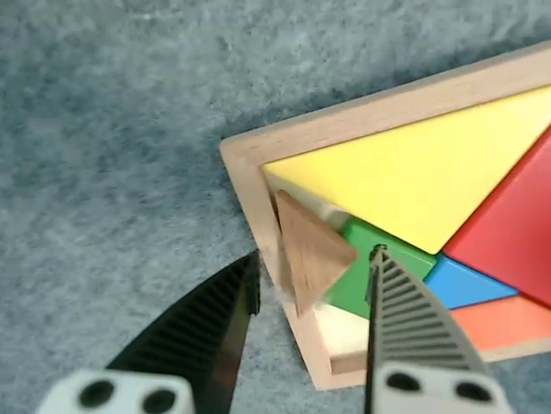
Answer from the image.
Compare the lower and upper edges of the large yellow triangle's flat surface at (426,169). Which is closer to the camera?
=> Upper.
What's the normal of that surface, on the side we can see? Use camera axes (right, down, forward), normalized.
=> x=-0.06, y=0.44, z=-0.90
